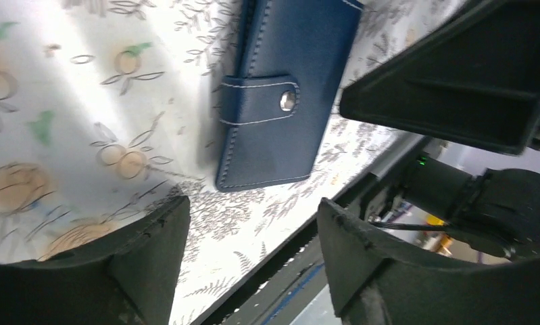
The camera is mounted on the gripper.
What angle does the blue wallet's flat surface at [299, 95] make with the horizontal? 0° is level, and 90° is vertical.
5 degrees
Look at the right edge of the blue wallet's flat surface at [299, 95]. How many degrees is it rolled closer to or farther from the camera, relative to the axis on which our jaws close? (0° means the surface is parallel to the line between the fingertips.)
35 degrees farther
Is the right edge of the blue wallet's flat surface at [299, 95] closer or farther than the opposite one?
farther
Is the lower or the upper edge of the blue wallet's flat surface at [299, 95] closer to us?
upper
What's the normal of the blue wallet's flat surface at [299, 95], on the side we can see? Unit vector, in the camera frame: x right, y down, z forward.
[0.61, 0.43, -0.67]
